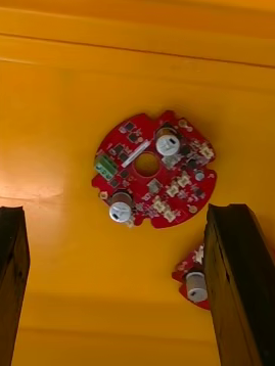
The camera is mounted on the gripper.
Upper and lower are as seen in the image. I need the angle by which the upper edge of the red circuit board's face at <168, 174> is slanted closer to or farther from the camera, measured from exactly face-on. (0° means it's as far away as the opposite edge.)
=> 28 degrees closer
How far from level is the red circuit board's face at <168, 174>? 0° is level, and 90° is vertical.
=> 9 degrees
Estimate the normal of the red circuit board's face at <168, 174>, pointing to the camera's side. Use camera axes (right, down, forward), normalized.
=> (-0.04, 0.48, -0.87)
